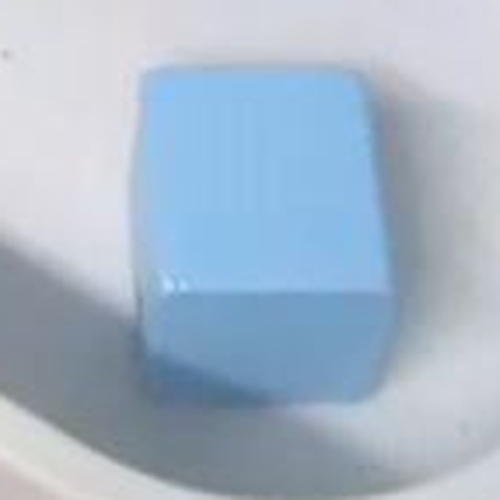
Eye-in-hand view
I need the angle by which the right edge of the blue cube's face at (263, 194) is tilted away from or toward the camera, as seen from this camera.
Away by 5°

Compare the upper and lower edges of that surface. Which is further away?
Upper

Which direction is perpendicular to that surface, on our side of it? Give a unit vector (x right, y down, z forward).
x=0.07, y=-0.51, z=-0.86

